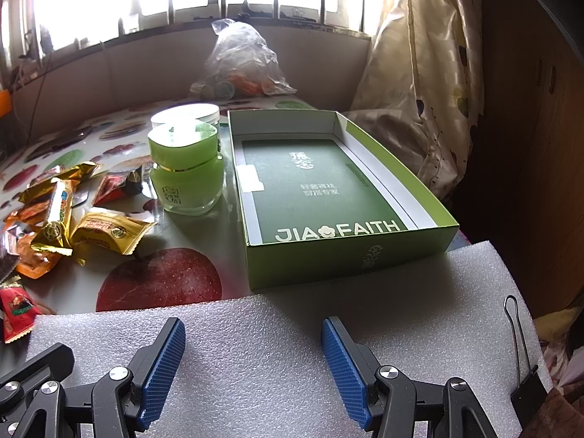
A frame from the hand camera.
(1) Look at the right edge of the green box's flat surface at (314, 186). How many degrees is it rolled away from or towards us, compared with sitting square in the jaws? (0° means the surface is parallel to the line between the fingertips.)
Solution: towards by 2°
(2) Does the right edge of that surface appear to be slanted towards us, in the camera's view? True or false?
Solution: false
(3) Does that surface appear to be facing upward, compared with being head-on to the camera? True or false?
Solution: true
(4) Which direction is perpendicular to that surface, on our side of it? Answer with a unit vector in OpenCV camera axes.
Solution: [0.09, -0.77, -0.63]
